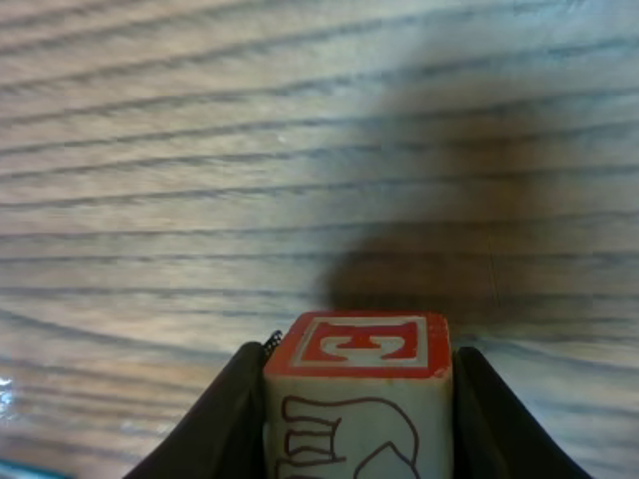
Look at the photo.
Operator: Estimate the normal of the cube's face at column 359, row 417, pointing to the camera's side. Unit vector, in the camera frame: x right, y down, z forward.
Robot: [-0.13, 0.15, -0.98]
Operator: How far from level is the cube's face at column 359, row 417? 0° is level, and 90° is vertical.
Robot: 10 degrees
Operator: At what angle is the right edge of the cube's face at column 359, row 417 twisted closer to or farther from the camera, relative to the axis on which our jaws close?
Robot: closer by 1 degree
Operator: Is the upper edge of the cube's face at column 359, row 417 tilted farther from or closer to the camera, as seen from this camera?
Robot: closer
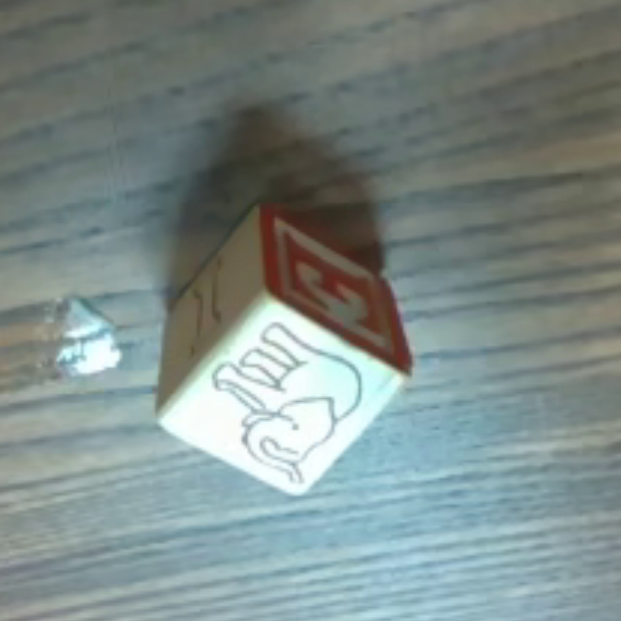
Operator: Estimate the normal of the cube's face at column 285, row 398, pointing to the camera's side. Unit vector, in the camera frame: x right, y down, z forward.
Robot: [0.07, 0.57, -0.82]
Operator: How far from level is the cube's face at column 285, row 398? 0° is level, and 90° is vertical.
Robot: 0 degrees
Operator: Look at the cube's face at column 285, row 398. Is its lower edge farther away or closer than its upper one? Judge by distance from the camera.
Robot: farther away
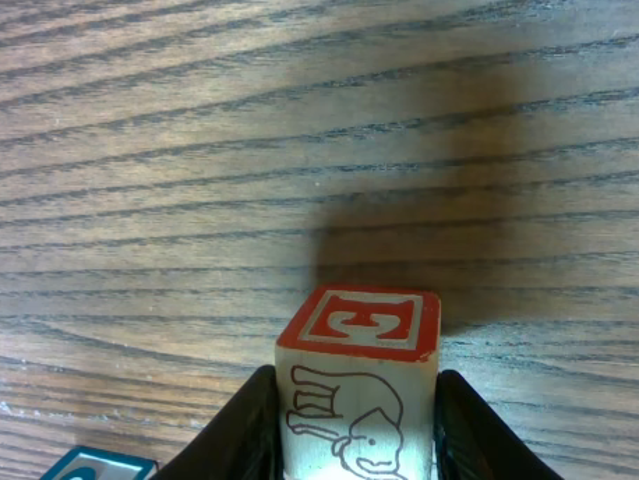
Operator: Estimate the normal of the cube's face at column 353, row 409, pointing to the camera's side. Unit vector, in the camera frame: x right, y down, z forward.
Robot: [-0.24, 0.21, -0.95]
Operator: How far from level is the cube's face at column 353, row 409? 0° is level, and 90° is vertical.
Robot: 8 degrees
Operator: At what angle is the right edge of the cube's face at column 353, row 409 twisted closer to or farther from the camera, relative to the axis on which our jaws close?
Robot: closer by 7 degrees
